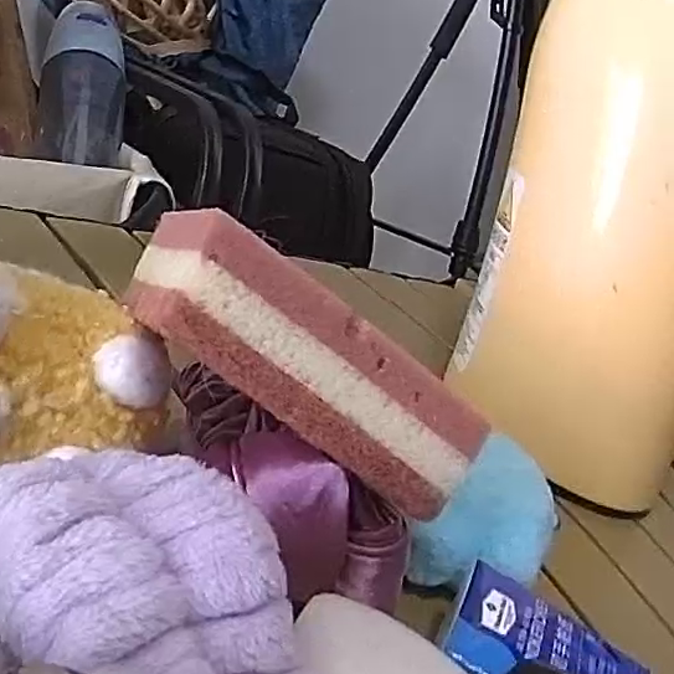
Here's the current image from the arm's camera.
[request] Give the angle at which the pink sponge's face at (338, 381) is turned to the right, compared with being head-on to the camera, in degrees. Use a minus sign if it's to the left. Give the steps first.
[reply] Normal (right, down, forward): [0.37, 0.11, -0.92]
Result: 22
